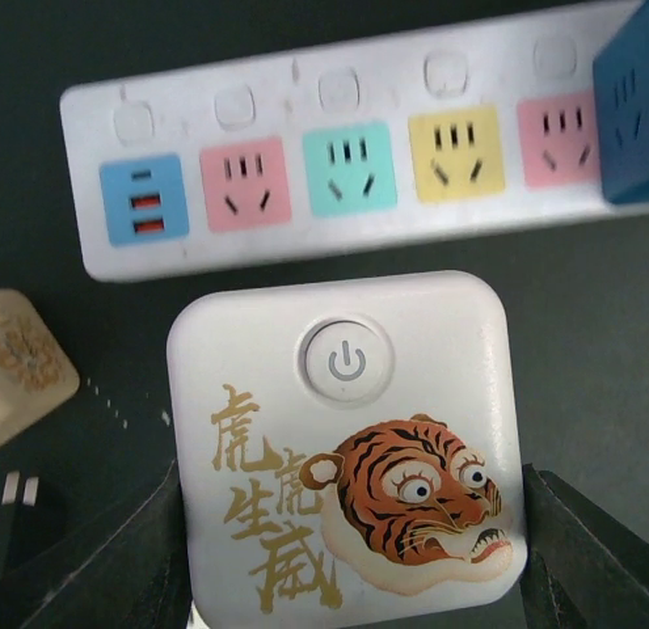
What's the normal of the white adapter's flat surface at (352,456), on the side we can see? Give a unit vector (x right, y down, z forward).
x=-0.01, y=-0.05, z=-1.00
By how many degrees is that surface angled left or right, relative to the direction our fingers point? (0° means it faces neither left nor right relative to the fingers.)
Right by 4°
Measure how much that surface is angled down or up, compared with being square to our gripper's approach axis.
Up by 28°
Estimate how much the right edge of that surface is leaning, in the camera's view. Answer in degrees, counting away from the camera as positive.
3
